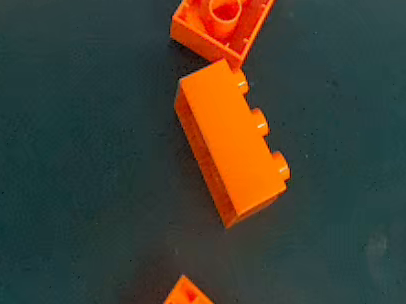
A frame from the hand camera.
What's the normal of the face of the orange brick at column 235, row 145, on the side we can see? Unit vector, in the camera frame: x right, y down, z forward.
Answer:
x=0.11, y=-0.21, z=-0.97
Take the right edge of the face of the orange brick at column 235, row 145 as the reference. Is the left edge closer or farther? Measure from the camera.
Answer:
closer
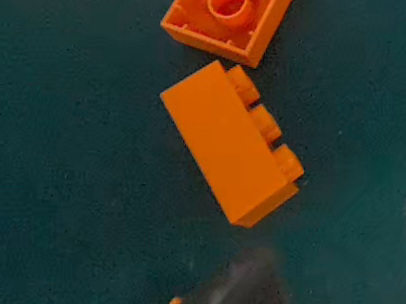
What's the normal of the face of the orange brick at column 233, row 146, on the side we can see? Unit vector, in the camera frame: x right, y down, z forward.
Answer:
x=-0.23, y=-0.14, z=-0.96
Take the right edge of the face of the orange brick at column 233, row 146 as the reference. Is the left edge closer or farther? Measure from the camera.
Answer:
farther
